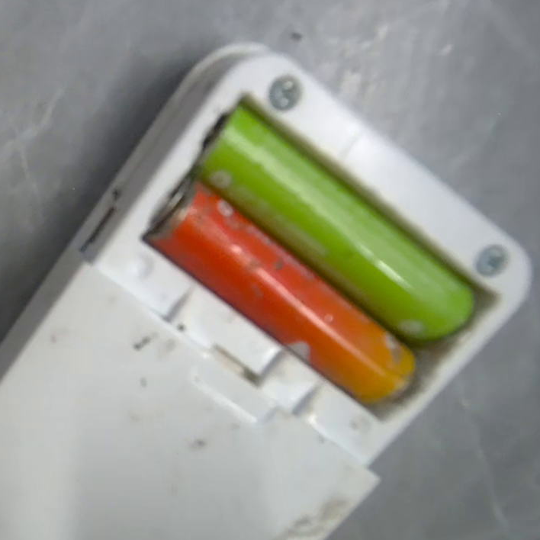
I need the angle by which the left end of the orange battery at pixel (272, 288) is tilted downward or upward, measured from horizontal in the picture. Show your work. Ends: left (167, 204); right (400, 391)
Result: up by 39°
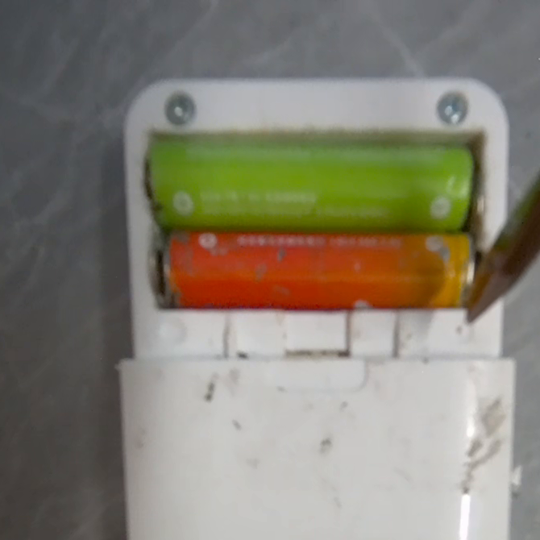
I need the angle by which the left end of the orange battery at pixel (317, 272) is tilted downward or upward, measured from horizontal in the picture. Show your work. Ends: left (162, 275); right (470, 269)
Result: down by 1°
